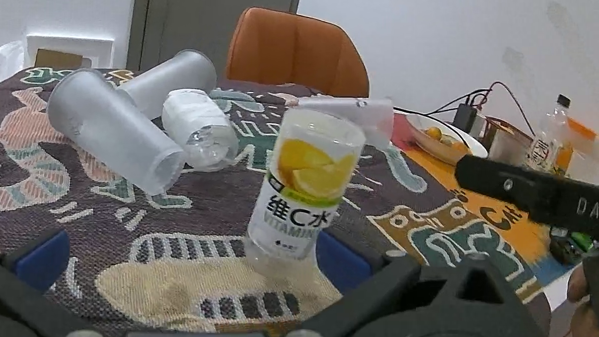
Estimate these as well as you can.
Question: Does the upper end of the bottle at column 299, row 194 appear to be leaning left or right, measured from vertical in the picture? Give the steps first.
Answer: Ends: upper column 332, row 114; lower column 262, row 274
Result: Right.

